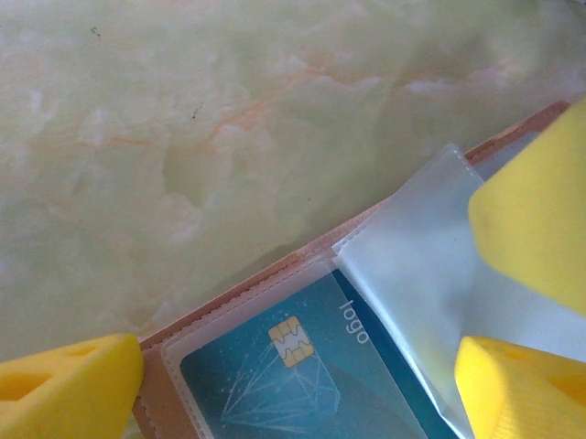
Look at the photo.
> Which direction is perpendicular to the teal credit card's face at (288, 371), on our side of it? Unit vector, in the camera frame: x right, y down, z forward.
[0.02, -0.18, -0.98]
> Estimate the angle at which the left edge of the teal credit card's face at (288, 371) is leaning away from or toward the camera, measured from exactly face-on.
1 degree toward the camera
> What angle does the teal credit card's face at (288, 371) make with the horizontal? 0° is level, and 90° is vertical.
3 degrees
